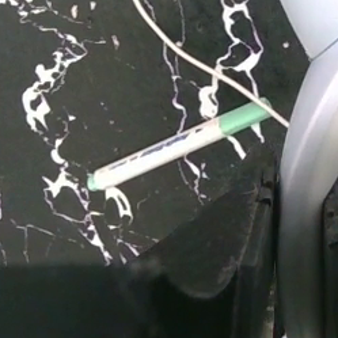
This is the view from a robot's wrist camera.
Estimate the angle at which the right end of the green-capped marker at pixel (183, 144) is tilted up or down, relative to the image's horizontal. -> 24 deg up
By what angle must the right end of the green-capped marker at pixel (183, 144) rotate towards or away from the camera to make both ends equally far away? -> Turn it 25 deg away from the camera
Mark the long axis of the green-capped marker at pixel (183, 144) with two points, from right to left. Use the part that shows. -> (272, 104) and (87, 186)
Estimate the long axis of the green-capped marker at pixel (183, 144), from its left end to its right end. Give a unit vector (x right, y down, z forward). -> (0.82, -0.35, -0.44)
